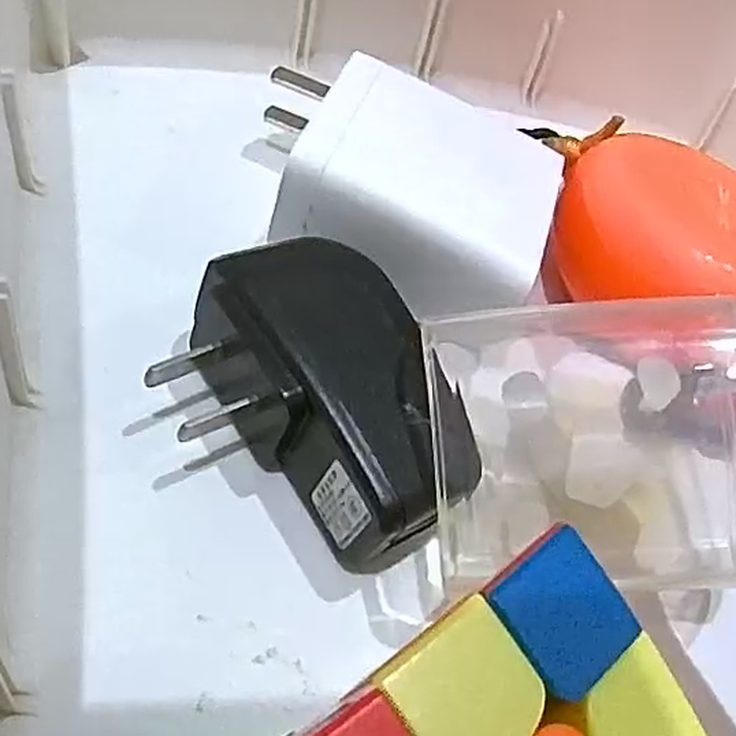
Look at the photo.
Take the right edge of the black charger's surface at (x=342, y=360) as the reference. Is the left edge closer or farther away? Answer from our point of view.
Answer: Closer
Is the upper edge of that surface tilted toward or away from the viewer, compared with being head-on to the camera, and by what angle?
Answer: Away by 35 degrees
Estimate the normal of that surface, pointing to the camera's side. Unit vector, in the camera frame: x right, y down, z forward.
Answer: x=0.34, y=-0.54, z=-0.77
